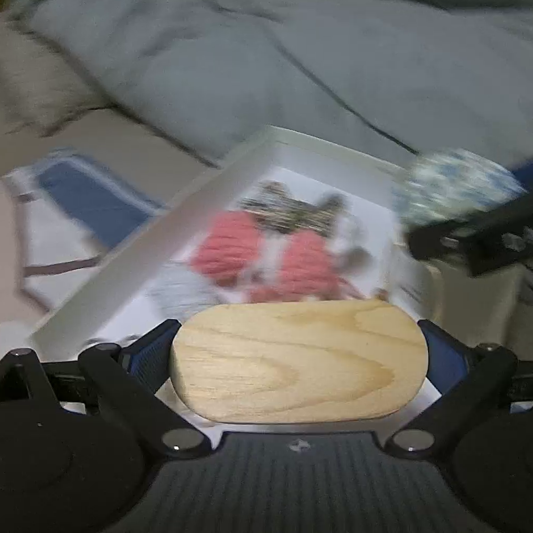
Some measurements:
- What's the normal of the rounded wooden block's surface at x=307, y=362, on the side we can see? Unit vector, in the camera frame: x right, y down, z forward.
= (-0.08, -0.47, -0.88)
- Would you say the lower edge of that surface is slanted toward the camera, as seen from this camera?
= Yes.
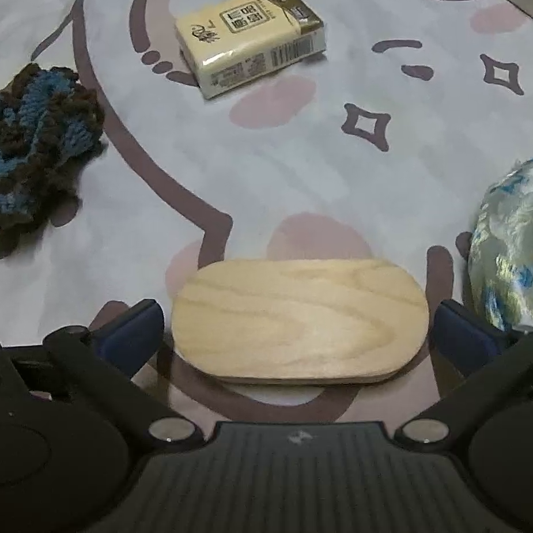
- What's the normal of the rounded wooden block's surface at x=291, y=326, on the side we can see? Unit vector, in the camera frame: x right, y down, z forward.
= (-0.17, -0.36, -0.92)
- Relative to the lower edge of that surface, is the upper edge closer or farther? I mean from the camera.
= Farther.
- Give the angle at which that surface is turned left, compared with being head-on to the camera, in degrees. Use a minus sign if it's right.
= 7
